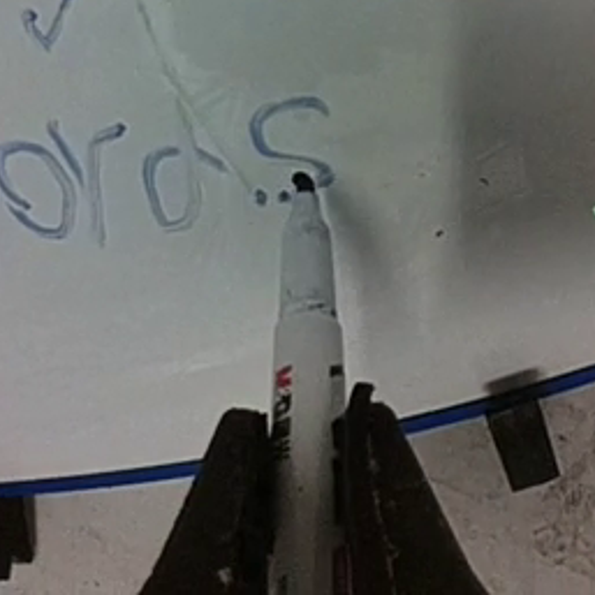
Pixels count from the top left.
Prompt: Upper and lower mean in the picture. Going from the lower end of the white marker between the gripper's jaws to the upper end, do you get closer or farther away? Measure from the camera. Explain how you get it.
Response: Ends: upper (310, 174); lower (303, 594)
Axis, lower to upper (right, down, forward): x=0.02, y=-0.61, z=0.79
Result: Farther away.

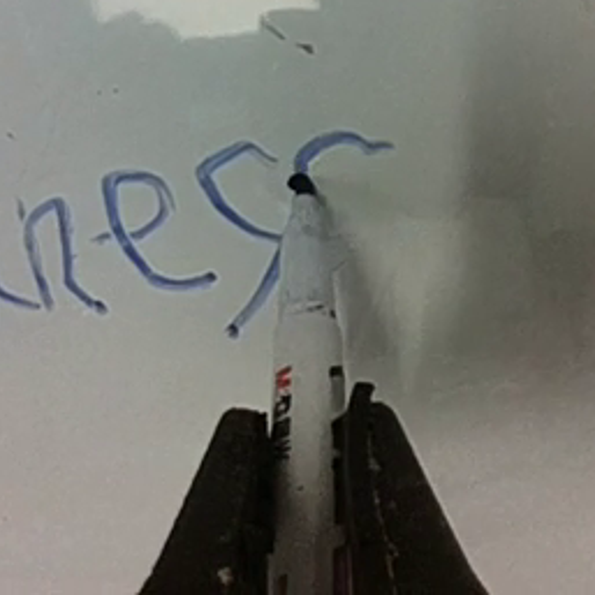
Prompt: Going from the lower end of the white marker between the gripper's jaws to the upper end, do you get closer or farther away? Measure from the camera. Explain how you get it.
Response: Ends: upper (308, 174); lower (305, 594)
Axis, lower to upper (right, down, forward): x=0.01, y=-0.52, z=0.85
Result: Farther away.

